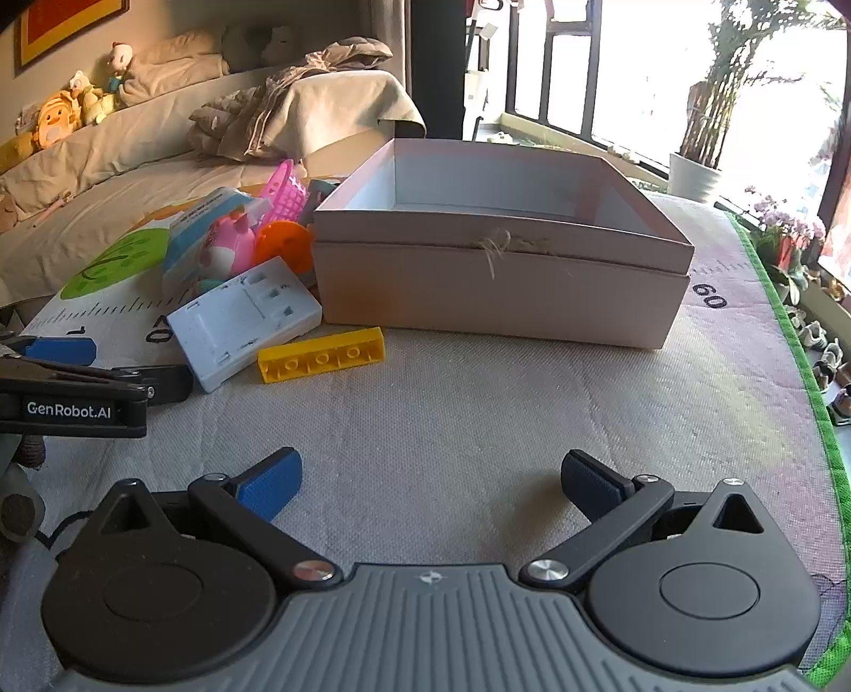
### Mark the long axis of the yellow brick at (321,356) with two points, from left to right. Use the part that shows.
(258,370) and (384,341)

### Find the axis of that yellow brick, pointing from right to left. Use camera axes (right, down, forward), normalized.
x=-0.96, y=0.21, z=-0.18

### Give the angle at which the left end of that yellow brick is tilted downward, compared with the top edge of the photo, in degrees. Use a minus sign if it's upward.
13

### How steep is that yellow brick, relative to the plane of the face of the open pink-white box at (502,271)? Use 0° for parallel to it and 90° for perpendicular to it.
23 deg

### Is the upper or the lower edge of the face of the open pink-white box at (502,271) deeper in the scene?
lower

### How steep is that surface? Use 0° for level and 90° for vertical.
86 deg

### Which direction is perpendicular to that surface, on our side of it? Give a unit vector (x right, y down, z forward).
x=-0.13, y=0.60, z=-0.79

